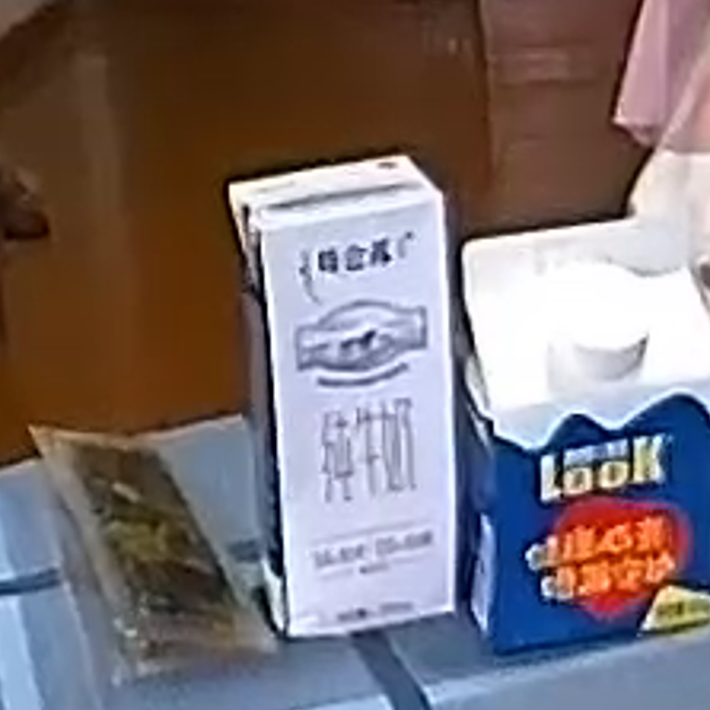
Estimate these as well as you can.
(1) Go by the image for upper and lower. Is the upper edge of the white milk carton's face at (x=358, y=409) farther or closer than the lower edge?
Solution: Closer
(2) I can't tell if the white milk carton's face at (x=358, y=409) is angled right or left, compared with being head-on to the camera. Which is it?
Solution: Right
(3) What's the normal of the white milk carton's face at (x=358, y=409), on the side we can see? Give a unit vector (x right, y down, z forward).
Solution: (0.24, 0.37, -0.90)
